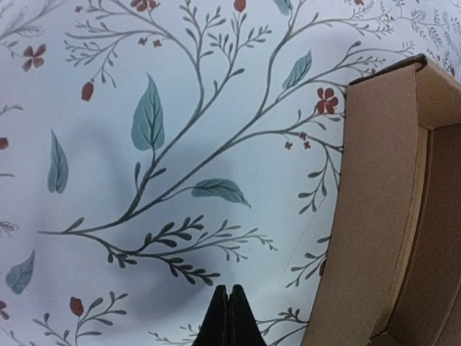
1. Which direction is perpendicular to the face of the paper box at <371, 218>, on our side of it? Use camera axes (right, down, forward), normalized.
x=-0.97, y=-0.11, z=-0.19
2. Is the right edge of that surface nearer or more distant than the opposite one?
Nearer
